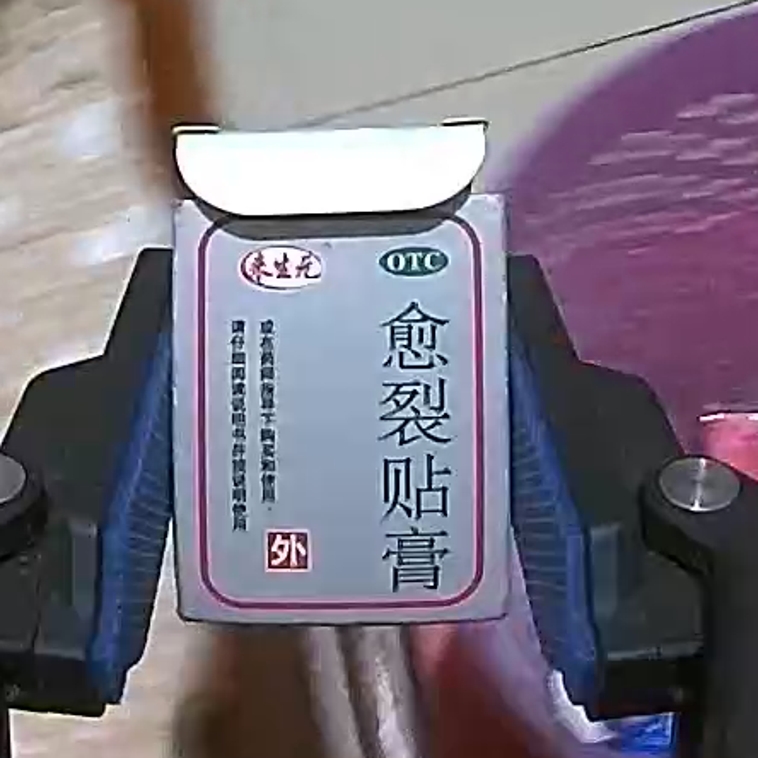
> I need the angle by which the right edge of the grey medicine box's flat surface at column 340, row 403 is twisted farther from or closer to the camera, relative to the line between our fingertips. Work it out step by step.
Normal (right, down, forward): x=0.02, y=-0.12, z=-0.99
Line between the fingertips: x=1.00, y=-0.01, z=0.05
Result: 1 deg closer
